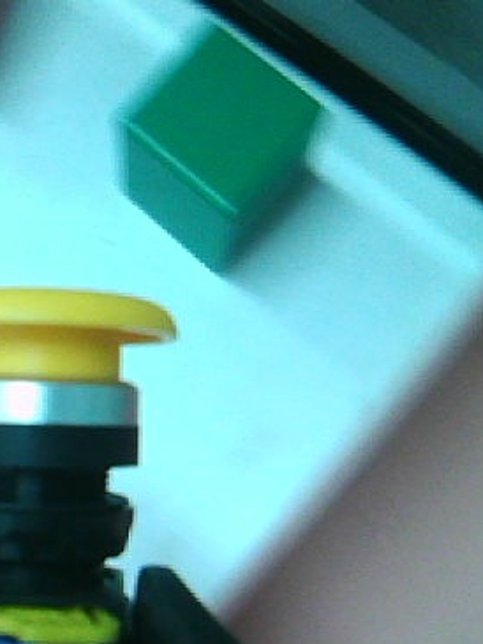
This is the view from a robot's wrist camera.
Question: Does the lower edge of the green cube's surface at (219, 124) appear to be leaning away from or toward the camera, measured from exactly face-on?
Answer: Toward.

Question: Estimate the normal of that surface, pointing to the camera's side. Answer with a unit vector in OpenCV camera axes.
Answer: (0.12, -0.23, -0.97)

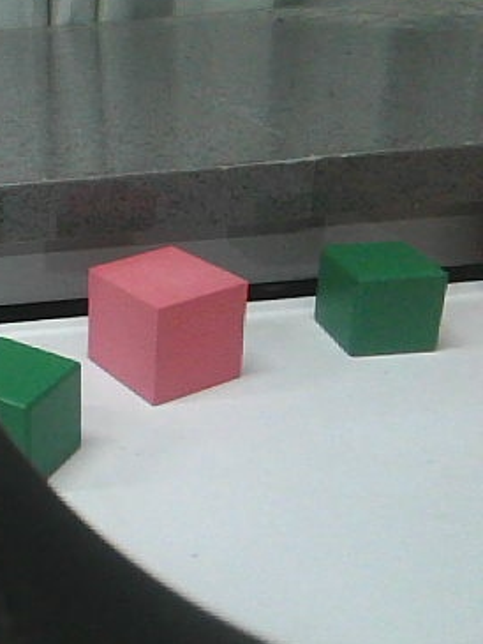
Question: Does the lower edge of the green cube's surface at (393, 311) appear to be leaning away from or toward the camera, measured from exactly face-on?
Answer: Away.

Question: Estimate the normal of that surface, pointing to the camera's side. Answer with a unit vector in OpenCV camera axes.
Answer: (0.33, 0.44, -0.84)

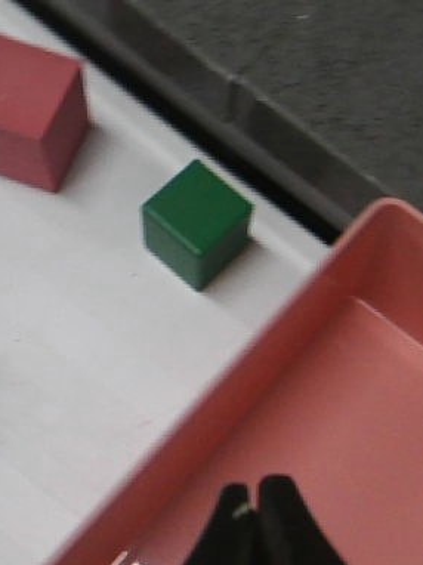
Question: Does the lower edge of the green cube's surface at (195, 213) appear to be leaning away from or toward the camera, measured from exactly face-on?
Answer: Toward.

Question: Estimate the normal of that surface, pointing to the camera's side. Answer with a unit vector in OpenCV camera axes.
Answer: (0.03, -0.39, -0.92)

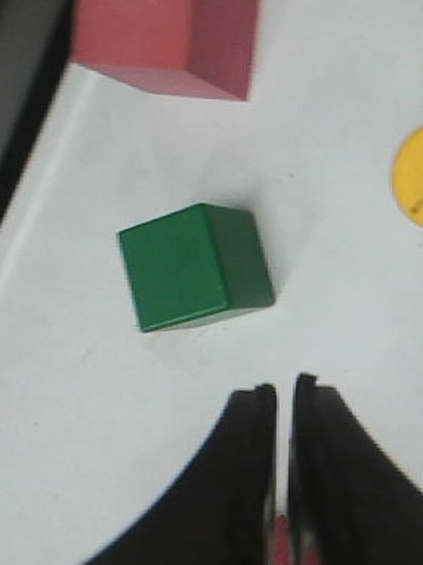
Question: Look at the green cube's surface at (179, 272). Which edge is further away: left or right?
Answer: Left.

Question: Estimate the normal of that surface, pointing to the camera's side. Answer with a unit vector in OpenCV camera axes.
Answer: (-0.52, 0.03, -0.85)

